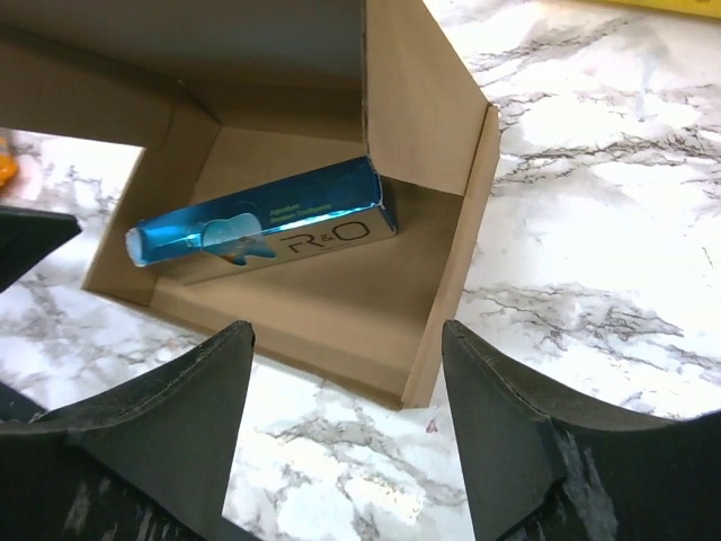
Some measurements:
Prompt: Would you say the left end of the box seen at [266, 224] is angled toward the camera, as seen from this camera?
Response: No

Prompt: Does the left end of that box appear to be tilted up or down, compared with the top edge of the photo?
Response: Down

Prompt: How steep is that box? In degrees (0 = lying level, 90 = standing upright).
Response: 0°

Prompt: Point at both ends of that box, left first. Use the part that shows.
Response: [131, 262] and [390, 190]

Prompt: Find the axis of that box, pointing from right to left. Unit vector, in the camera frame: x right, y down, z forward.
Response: (-0.94, 0.21, 0.26)

